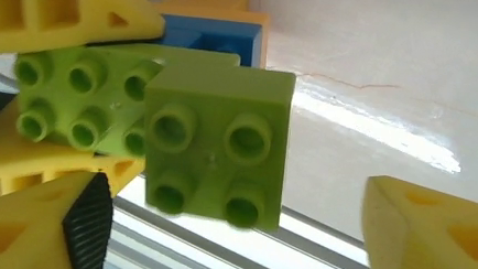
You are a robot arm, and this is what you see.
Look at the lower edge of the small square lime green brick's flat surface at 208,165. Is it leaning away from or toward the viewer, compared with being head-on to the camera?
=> Away
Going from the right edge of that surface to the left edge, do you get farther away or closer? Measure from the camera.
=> Farther away
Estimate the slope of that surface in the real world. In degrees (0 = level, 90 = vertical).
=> 5 degrees
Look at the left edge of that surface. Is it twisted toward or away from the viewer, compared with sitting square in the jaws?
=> Away
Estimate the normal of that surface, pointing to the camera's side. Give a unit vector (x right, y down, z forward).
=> x=-0.15, y=0.40, z=-0.91
